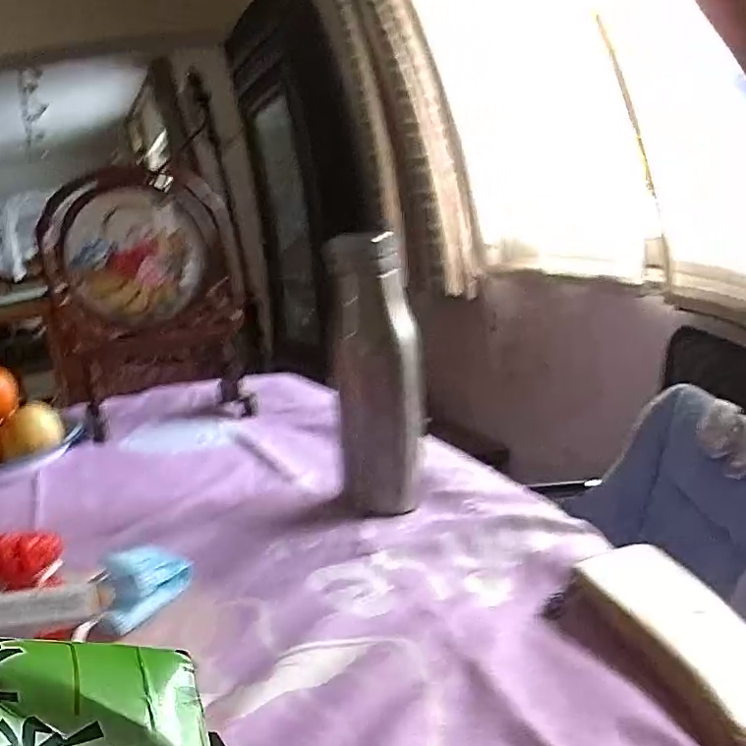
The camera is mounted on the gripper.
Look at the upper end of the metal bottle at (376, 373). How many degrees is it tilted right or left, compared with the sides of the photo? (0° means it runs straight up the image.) left by 3°
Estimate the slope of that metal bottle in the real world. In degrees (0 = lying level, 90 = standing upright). 84°
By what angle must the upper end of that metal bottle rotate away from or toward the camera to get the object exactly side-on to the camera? turn it away from the camera by 3°
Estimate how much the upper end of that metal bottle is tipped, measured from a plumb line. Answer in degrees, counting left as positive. -2
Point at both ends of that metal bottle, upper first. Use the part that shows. (362, 232) and (377, 514)
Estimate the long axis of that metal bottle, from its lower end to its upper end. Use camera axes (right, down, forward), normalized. x=-0.01, y=-1.00, z=-0.05
